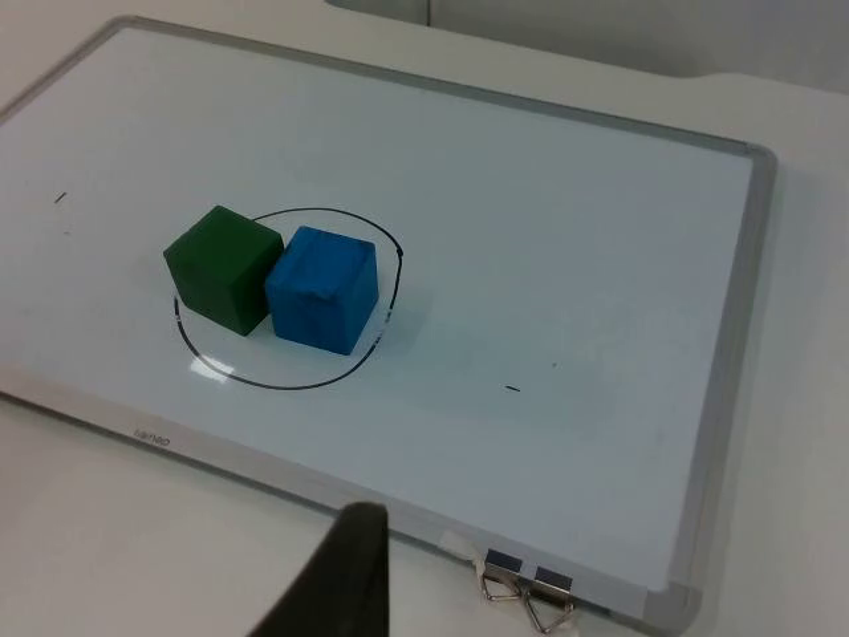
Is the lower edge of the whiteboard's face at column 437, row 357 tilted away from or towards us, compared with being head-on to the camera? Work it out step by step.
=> Normal (right, down, forward): (-0.01, -0.67, -0.74)
Result: towards
